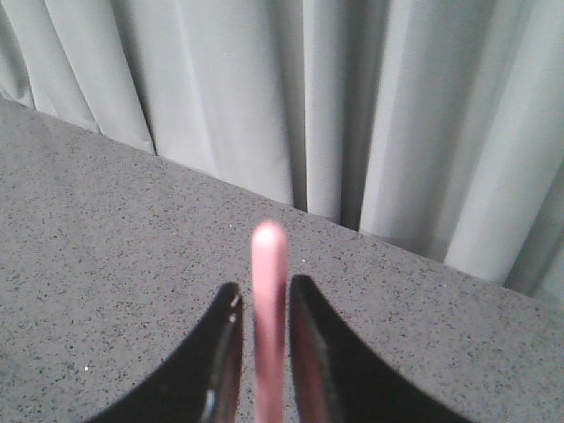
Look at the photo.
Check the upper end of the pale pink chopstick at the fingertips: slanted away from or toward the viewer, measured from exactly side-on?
Toward the viewer
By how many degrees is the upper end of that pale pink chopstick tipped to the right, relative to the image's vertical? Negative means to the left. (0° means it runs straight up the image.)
1
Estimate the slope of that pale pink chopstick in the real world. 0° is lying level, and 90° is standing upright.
69 degrees
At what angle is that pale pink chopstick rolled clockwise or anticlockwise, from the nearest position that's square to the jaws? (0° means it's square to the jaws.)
2 degrees clockwise
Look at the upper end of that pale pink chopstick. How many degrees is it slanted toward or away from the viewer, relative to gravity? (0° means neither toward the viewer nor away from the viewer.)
21 degrees away from the viewer
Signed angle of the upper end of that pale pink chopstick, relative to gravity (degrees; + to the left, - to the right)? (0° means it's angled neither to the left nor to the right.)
-3
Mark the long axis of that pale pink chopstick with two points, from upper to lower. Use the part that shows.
(271, 221) and (267, 422)
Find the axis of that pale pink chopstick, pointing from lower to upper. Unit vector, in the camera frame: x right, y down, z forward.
(0.02, -0.93, -0.35)
